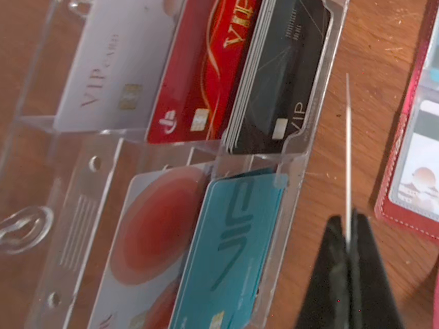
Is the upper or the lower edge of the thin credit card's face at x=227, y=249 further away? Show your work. Normal (right, down, forward): [0.58, 0.37, -0.72]
Result: The lower edge
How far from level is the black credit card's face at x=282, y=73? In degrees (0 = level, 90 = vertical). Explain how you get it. Normal (right, down, forward): [0.52, 0.40, -0.75]
Up: [-0.52, 0.16, -0.84]
Result: 65°
